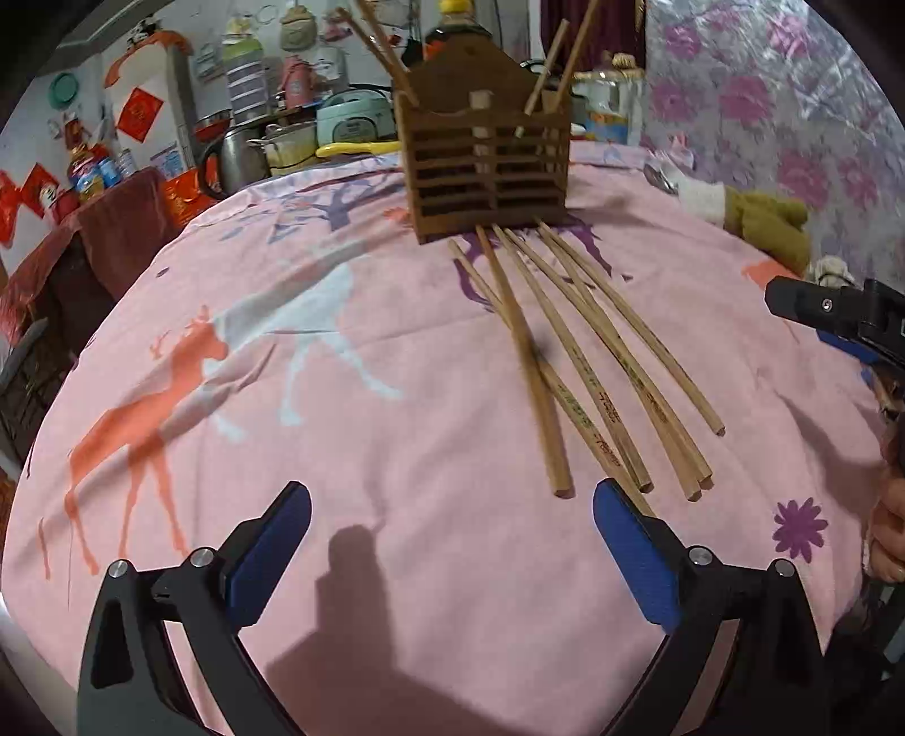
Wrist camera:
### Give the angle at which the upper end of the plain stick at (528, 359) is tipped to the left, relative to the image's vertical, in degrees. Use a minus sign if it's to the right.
17

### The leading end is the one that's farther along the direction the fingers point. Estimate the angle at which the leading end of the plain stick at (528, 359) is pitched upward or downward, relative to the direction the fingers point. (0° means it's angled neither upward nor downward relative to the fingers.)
Up by 34 deg

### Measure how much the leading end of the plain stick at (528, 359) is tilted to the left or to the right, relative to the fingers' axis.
Left by 5 deg

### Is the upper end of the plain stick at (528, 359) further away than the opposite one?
Yes

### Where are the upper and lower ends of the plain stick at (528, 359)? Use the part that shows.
(481, 224) and (566, 497)

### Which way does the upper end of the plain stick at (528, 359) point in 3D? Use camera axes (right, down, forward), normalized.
[-0.08, -0.72, 0.69]

